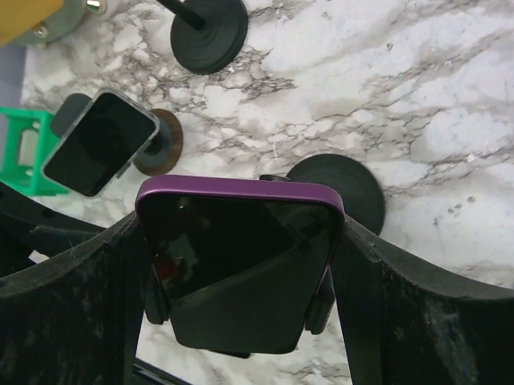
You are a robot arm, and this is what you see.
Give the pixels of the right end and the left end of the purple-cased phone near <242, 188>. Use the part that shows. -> <345, 195> and <137, 181>
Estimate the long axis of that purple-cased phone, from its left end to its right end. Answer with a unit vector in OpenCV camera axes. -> (0.99, 0.07, 0.10)
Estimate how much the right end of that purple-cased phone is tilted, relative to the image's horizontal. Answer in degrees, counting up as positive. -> -4
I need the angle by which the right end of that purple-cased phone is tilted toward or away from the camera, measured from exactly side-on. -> away by 3 degrees
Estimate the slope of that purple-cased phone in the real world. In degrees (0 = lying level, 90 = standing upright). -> 32 degrees
